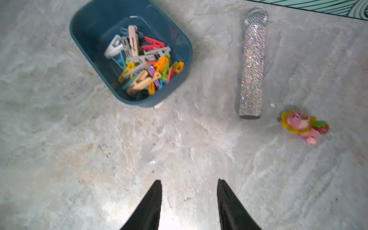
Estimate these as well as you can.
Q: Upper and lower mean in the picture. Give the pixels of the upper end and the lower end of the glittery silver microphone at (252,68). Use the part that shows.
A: (256,7) and (249,118)
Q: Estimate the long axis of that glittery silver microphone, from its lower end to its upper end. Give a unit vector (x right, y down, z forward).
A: (0.16, -0.97, 0.16)
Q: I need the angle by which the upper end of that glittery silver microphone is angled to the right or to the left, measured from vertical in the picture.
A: 4 degrees to the right.
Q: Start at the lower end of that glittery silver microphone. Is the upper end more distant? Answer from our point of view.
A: Yes.
